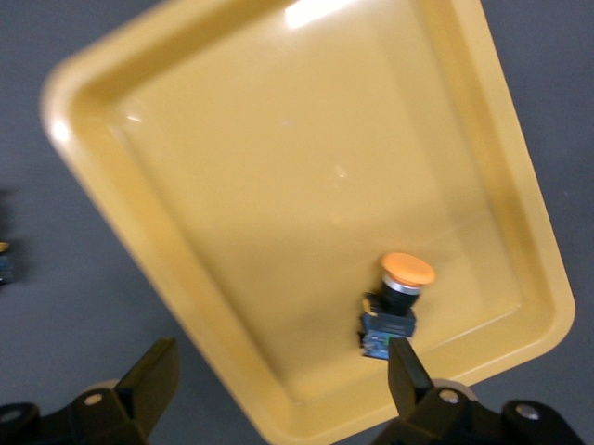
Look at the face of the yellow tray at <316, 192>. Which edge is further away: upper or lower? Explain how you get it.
Normal (right, down, forward): [0.02, 0.28, -0.96]
Result: lower
